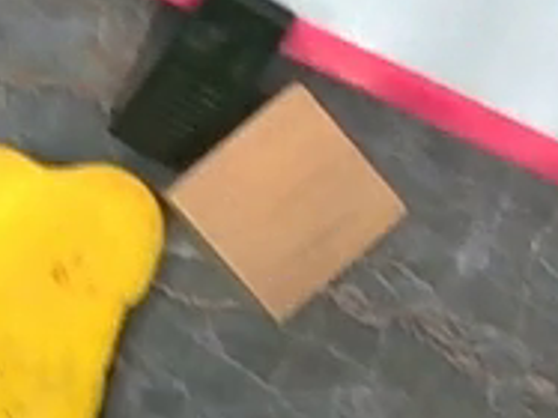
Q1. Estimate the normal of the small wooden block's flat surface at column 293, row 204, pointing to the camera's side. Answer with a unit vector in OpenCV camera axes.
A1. [0.17, 0.05, -0.98]

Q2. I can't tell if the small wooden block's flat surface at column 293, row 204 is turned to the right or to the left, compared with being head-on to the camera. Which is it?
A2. right

